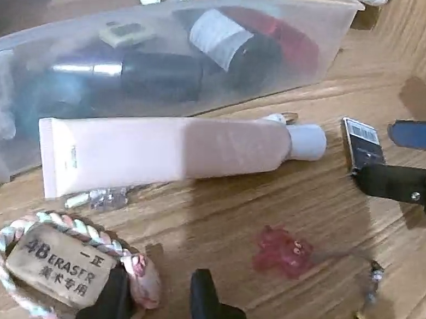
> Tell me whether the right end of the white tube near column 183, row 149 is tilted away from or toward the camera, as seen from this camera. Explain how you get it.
Ends: right column 326, row 145; left column 41, row 159
Axis, left to right (right, down, forward): [0.90, -0.05, 0.43]
Result: Away from the camera.
